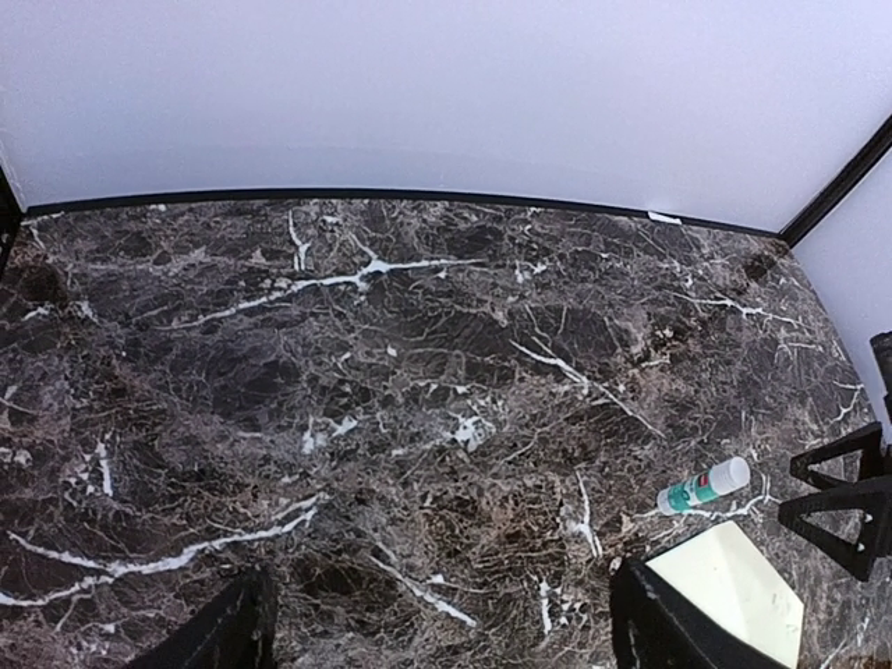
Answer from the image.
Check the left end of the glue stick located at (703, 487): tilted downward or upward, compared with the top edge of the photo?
Downward.
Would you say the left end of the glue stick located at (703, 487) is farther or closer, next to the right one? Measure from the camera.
Farther.
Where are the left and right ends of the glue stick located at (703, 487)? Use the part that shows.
(658, 506) and (748, 467)
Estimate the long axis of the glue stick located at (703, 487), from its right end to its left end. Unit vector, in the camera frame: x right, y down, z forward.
[-0.31, 0.52, 0.80]
